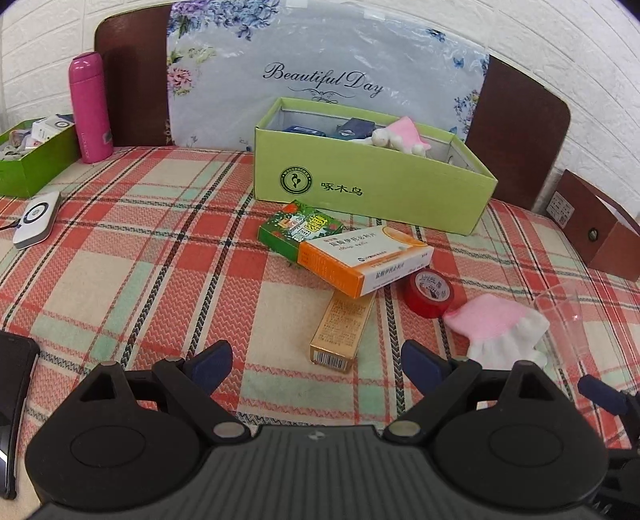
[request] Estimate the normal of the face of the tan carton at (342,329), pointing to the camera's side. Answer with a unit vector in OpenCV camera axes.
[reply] (0.09, -0.72, -0.68)
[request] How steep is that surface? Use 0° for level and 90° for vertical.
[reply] 4°
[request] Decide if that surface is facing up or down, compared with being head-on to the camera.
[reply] Up
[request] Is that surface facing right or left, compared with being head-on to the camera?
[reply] Right
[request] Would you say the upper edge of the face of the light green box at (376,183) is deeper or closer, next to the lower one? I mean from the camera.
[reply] Closer
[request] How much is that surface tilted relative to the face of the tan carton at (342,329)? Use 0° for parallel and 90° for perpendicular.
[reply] 88°
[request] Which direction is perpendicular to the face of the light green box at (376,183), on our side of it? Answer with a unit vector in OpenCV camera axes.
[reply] (-0.05, 0.71, -0.70)
